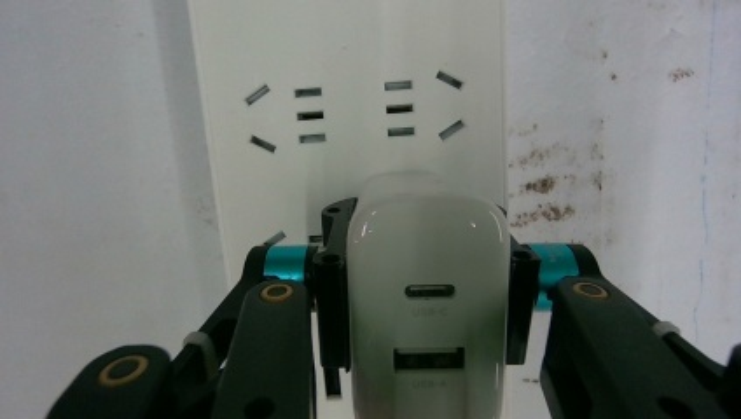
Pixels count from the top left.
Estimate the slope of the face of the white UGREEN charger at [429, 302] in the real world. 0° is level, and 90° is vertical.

2 degrees

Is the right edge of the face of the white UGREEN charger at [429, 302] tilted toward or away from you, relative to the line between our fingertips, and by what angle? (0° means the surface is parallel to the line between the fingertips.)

2 degrees toward me

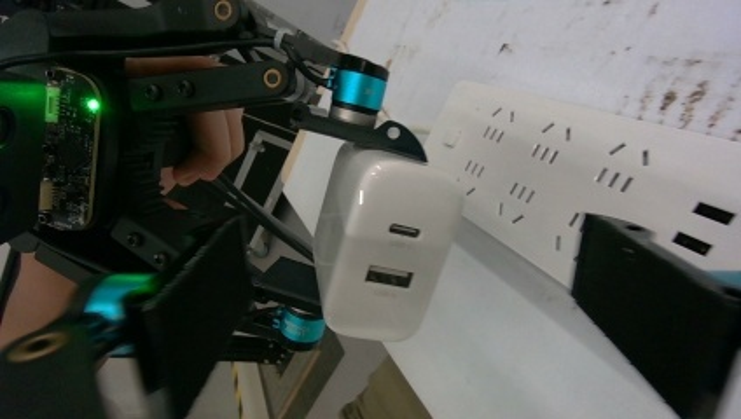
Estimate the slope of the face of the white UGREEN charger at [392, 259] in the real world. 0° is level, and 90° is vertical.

69 degrees

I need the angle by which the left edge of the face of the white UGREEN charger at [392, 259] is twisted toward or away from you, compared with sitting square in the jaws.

5 degrees toward me

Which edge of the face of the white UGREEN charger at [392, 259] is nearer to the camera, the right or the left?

the left edge

